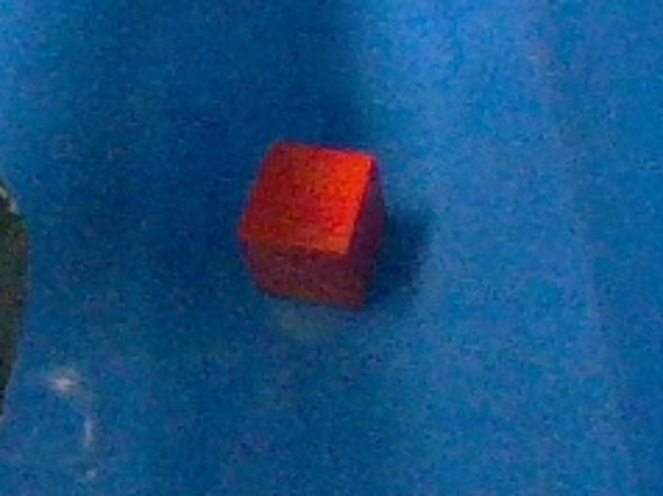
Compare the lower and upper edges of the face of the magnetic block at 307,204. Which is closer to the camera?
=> lower
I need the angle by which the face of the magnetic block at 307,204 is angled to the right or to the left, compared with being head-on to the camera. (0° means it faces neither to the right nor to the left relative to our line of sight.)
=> left by 11°
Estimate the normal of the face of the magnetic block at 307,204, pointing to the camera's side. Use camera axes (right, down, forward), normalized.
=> [-0.16, -0.43, -0.89]
